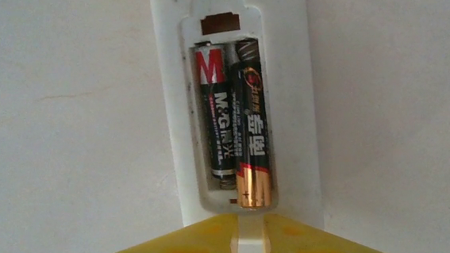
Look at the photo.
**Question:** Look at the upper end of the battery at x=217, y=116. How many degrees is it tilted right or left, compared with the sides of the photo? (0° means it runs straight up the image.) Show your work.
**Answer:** Ends: upper x=210, y=42; lower x=225, y=190
Result: 6° left

